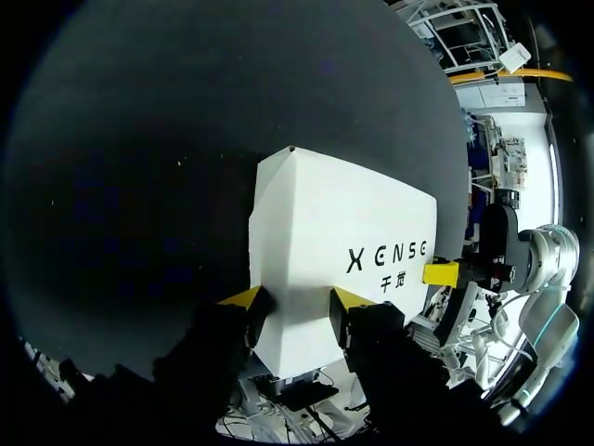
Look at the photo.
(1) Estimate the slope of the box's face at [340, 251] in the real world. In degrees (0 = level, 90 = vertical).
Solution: 2 deg
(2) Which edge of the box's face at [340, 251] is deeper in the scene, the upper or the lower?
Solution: the lower edge
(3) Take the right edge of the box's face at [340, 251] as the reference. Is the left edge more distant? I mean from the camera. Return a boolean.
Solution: false
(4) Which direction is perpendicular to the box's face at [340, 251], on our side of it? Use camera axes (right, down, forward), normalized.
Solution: x=0.50, y=0.08, z=-0.86
